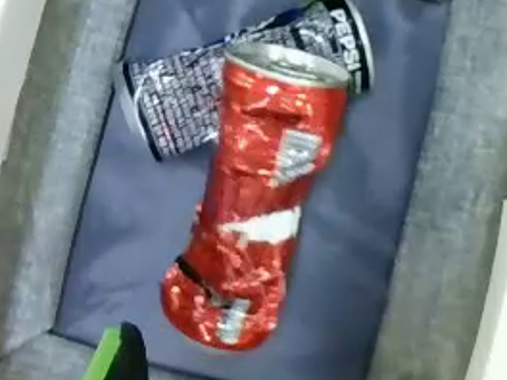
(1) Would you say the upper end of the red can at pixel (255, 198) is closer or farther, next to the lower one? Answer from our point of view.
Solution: Closer
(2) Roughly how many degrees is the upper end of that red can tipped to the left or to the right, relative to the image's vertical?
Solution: Right by 17°
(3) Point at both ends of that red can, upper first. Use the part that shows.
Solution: (300, 51) and (211, 345)
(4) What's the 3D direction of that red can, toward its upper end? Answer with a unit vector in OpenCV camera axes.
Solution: [0.27, -0.90, -0.34]
